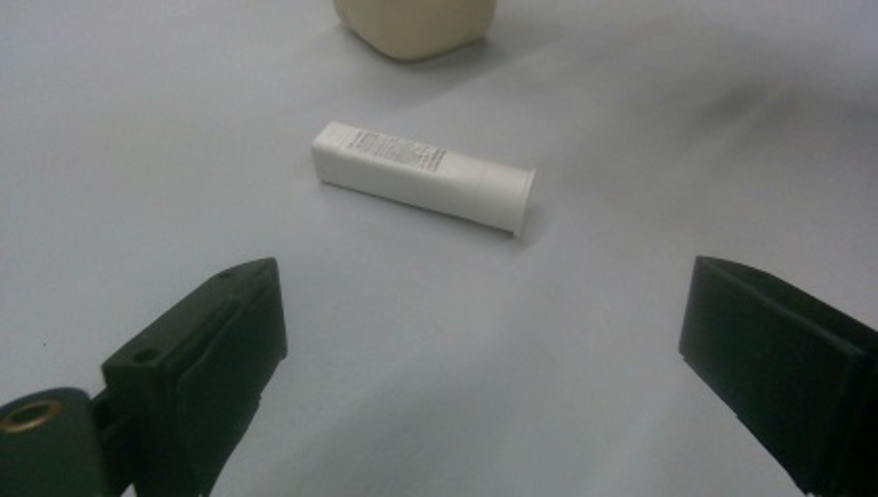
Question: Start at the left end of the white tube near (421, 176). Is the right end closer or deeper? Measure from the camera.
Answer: closer

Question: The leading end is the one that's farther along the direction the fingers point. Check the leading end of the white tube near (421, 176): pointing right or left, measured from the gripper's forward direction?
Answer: left

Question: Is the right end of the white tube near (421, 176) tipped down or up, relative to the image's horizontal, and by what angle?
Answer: down by 15°

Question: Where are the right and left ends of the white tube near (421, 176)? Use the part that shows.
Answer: (528, 204) and (310, 147)

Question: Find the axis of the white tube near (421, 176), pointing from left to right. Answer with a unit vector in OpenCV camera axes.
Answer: x=0.94, y=0.28, z=-0.21

